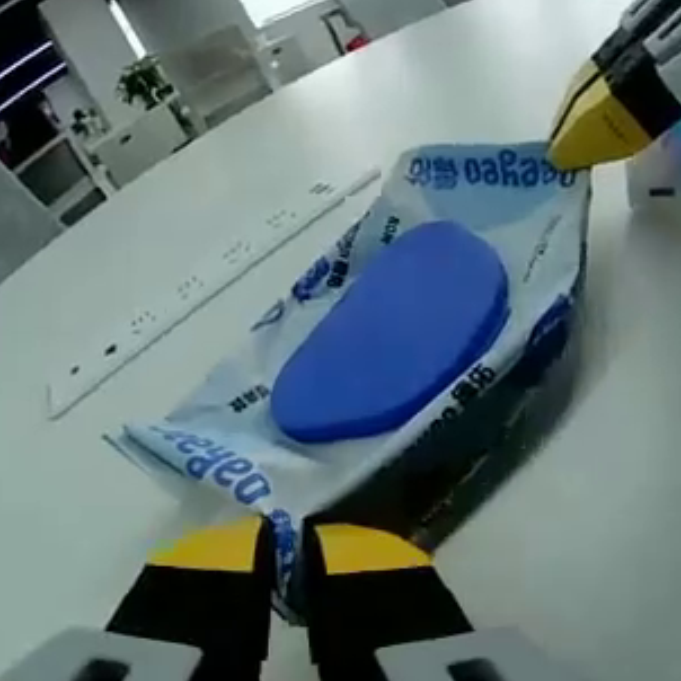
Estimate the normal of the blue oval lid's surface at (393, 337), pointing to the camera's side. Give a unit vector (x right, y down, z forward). [-0.46, -0.67, -0.58]
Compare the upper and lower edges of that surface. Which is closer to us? The lower edge
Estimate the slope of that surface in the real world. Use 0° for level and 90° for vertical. 6 degrees
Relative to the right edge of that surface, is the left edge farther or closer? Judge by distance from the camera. Farther
